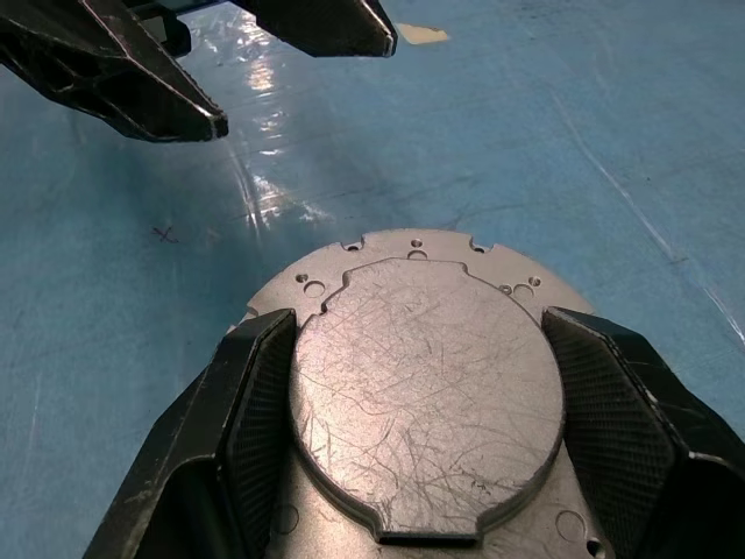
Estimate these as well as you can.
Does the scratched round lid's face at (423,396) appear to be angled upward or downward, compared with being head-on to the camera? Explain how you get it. Normal (right, down, forward): (0.00, -0.69, -0.72)
Result: Up.
